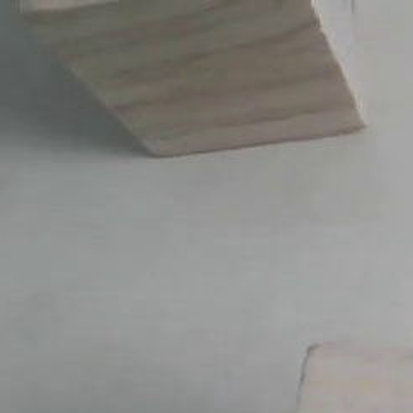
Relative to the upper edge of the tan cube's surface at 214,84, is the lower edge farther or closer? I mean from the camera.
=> farther
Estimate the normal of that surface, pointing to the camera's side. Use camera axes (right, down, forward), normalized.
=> [-0.03, 0.92, -0.40]
